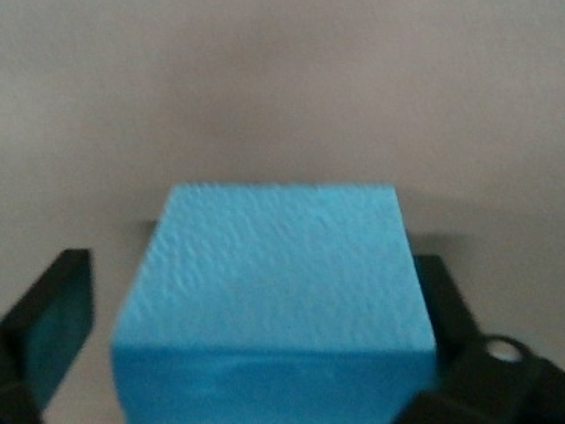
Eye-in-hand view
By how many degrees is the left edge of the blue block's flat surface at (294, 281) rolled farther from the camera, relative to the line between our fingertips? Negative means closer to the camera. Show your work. Normal (right, down, forward): x=0.01, y=-0.76, z=-0.65
Line between the fingertips: x=1.00, y=-0.02, z=-0.02
Result: -2
